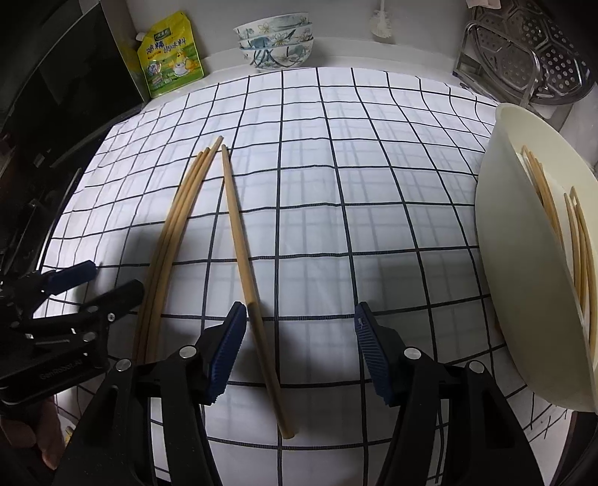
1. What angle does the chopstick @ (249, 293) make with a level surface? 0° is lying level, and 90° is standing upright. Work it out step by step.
Ends: upper (225, 144); lower (290, 438)
Axis, lower to upper (right, down, forward): x=-0.28, y=-0.84, z=0.47
Up: x=-0.07, y=-0.47, z=-0.88
Result: 0 deg.
